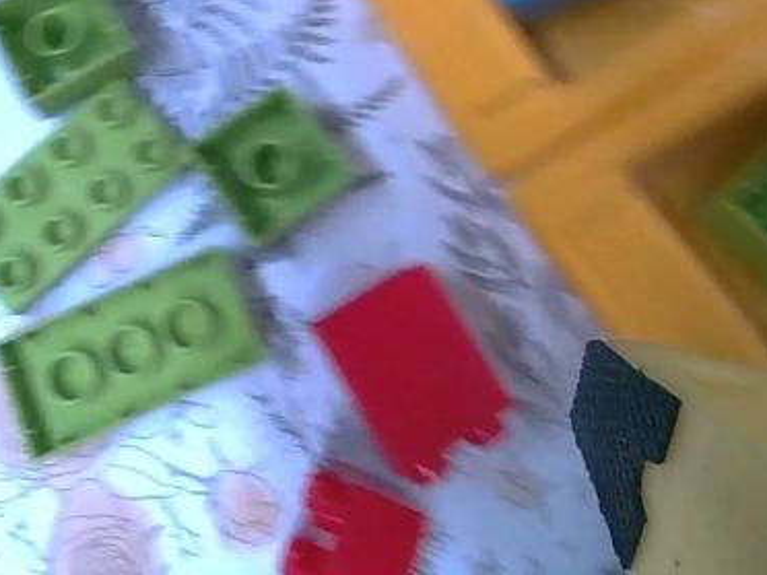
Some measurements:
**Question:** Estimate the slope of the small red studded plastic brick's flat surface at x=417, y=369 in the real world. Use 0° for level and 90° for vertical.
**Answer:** 0 degrees

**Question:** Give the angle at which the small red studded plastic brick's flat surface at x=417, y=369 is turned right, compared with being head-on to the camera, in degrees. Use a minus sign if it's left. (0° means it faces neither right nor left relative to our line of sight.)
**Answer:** 12

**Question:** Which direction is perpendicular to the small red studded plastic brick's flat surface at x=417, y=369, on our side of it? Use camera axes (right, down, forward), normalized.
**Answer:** [0.17, -0.03, -0.99]

